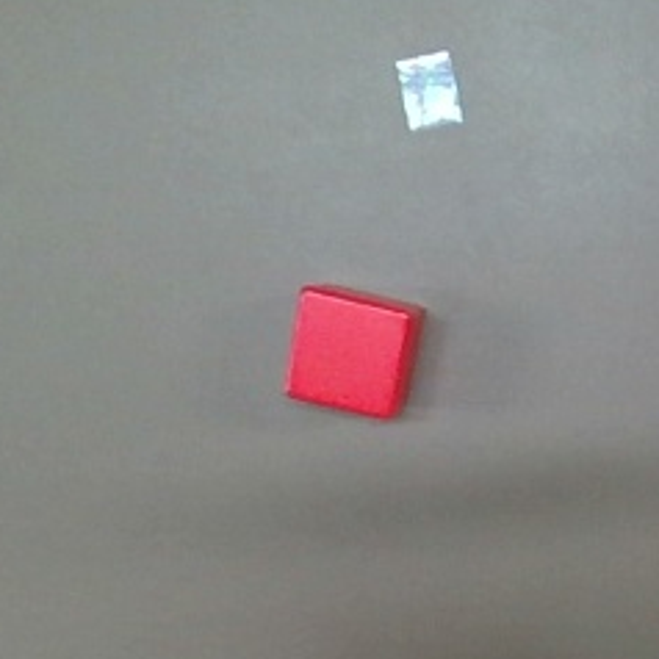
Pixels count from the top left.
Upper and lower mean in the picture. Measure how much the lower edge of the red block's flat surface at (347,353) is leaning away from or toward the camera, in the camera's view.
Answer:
Away from the camera by 5 degrees
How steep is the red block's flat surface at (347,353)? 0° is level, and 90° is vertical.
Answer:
1 degree
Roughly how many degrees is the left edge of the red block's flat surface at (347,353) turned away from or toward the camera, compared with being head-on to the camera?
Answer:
Away from the camera by 8 degrees
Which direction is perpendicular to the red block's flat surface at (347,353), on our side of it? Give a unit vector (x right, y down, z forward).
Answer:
[-0.16, 0.07, -0.98]
